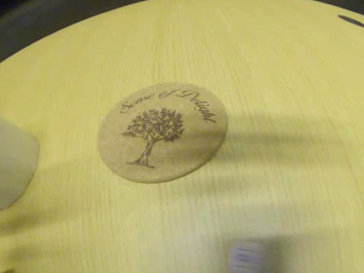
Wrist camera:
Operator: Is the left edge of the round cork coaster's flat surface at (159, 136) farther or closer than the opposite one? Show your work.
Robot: Normal (right, down, forward): [-0.14, -0.54, -0.83]
Result: farther
